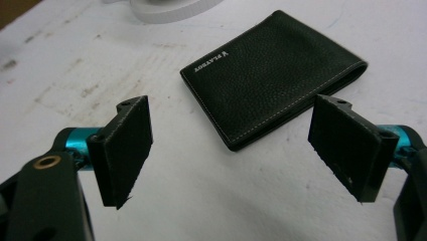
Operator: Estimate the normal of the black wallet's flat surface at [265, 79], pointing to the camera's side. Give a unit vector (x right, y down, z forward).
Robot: x=-0.29, y=-0.54, z=-0.79
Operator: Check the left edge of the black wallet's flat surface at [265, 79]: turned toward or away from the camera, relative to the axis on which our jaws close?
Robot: away
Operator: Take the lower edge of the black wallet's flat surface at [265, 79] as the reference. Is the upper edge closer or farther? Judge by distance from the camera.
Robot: farther
